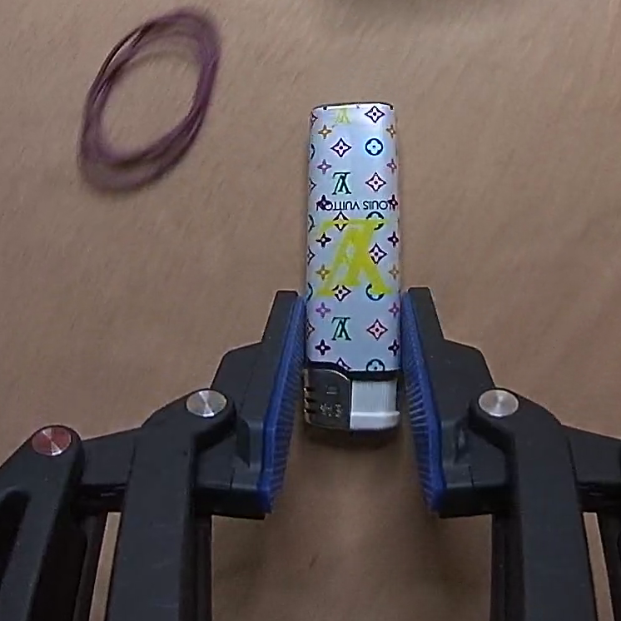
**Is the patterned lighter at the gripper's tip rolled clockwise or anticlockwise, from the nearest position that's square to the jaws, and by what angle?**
0 degrees

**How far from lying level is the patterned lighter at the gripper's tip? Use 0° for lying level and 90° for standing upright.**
4 degrees

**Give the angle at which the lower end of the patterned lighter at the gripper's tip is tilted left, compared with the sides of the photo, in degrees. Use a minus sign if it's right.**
0

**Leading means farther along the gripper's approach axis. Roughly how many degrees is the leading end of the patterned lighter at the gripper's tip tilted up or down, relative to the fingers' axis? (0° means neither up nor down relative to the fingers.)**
57 degrees up

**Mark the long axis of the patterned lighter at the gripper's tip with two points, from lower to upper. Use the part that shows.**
column 352, row 429 and column 353, row 102

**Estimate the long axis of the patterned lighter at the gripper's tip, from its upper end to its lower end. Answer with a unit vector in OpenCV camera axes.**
x=-0.02, y=1.00, z=-0.06

